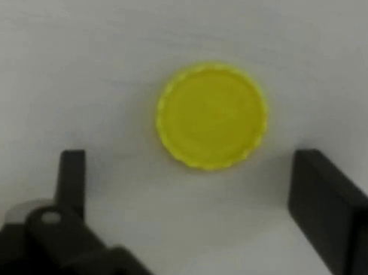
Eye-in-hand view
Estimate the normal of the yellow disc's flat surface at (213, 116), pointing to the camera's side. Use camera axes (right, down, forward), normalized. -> [0.06, 0.33, -0.94]
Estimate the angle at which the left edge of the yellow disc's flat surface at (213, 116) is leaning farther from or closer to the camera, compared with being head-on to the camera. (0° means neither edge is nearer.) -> Closer by 6 degrees
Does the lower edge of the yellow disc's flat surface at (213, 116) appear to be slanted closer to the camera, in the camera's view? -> No
